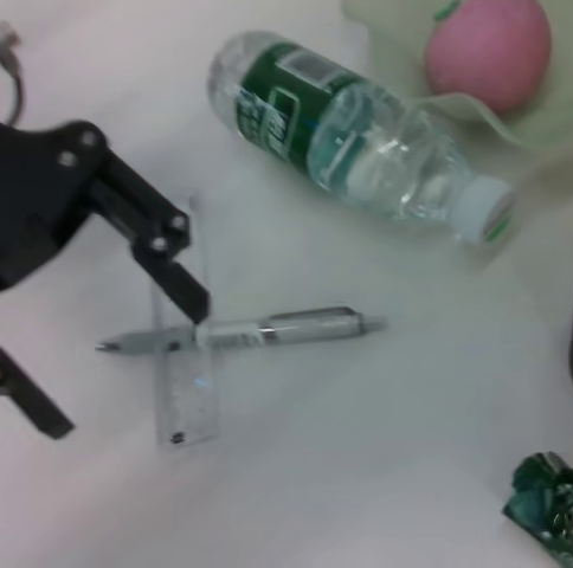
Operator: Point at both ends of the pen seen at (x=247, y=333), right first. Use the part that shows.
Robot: (x=385, y=320) and (x=96, y=347)
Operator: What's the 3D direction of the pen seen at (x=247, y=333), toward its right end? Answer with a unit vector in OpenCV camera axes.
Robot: [0.95, -0.10, -0.29]
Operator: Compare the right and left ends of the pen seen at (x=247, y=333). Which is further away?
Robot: the left end
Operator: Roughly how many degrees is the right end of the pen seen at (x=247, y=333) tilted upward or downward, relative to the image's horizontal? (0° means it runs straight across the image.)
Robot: upward by 5 degrees
